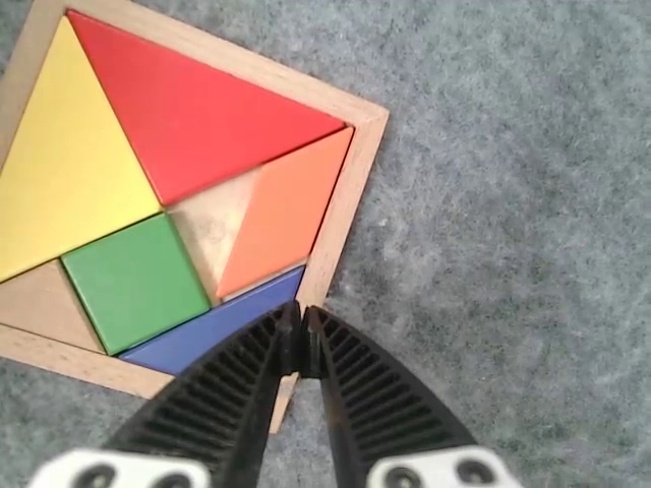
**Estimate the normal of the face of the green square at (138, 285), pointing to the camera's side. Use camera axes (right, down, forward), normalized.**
(0.13, 0.01, -0.99)

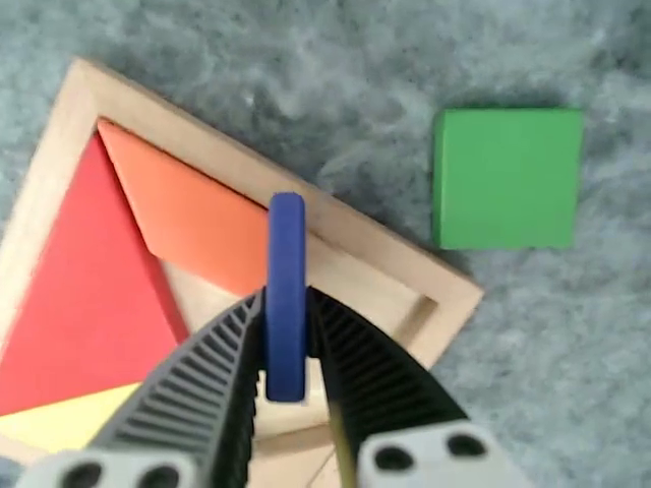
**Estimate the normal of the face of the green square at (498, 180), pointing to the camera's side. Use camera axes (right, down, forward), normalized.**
(0.03, 0.23, -0.97)

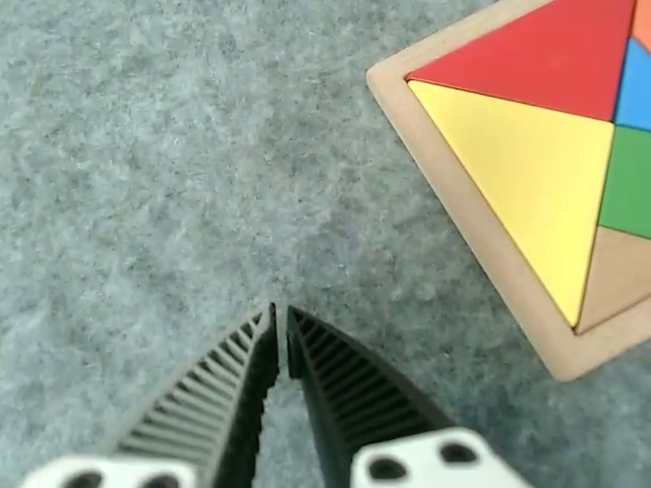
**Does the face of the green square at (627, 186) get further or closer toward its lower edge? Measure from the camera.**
Closer

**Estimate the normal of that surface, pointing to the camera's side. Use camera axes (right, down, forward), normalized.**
(-0.09, -0.21, -0.97)

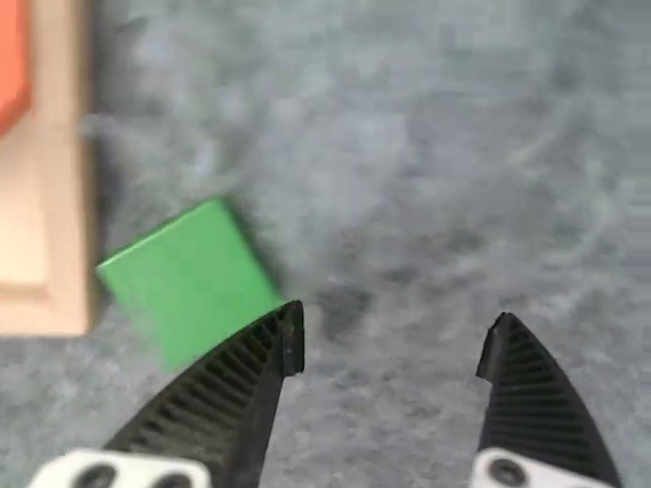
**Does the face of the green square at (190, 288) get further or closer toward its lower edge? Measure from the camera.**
Further

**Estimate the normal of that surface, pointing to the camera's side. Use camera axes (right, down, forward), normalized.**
(0.15, 0.19, -0.97)

